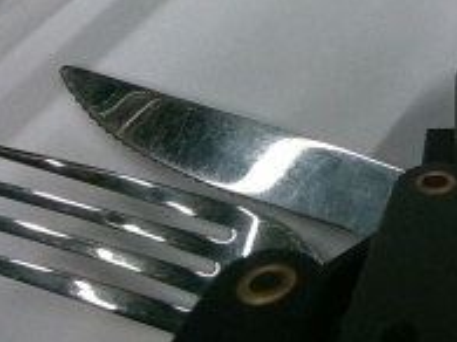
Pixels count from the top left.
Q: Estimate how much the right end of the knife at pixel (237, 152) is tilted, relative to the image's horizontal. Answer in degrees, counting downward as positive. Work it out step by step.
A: Ends: right (388, 206); left (52, 84)
Result: 20
